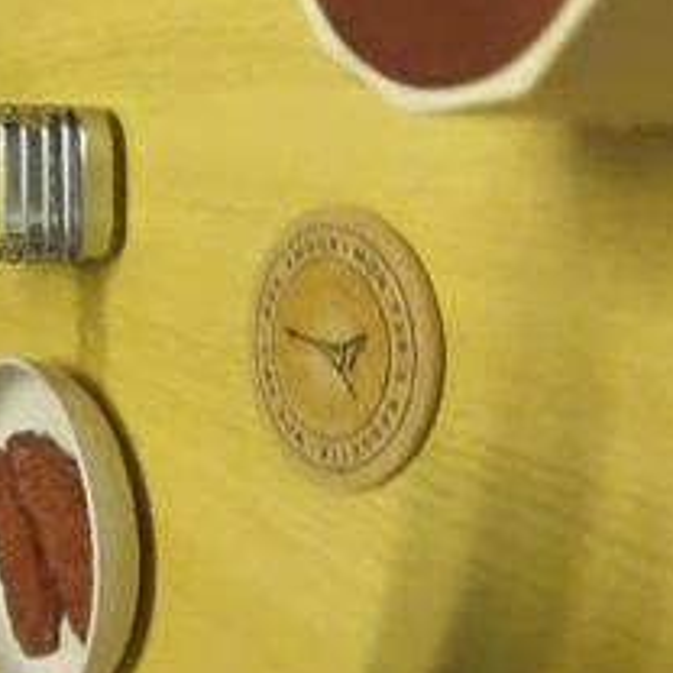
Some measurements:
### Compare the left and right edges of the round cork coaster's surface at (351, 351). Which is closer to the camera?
the right edge

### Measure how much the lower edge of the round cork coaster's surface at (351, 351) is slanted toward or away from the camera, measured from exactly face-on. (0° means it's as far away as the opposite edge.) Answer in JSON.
{"direction": "toward", "degrees": 4}

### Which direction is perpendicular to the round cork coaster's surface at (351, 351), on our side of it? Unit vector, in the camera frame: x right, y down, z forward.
(-0.78, -0.06, -0.63)

